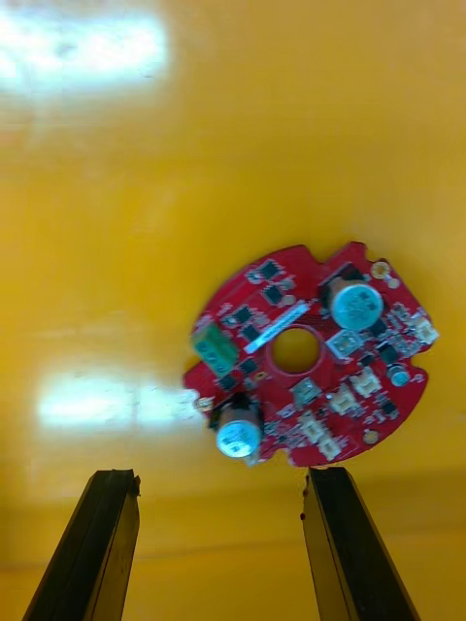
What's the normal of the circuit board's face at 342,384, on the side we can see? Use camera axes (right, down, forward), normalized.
(0.01, 0.30, -0.95)

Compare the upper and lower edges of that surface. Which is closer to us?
Upper.

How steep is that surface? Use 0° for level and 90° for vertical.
8 deg.

